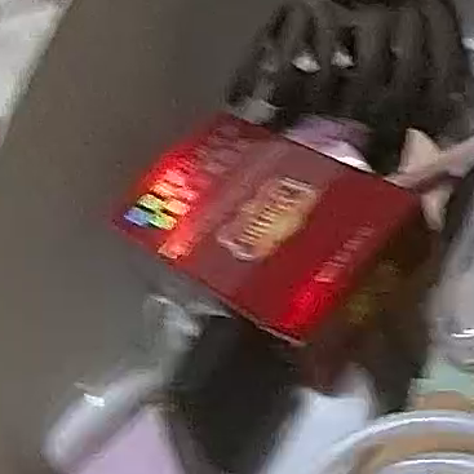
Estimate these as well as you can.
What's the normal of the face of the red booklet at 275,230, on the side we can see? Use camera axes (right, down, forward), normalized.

x=-0.37, y=-0.65, z=-0.67

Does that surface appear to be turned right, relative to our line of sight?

No.

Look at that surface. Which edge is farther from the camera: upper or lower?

The upper edge.

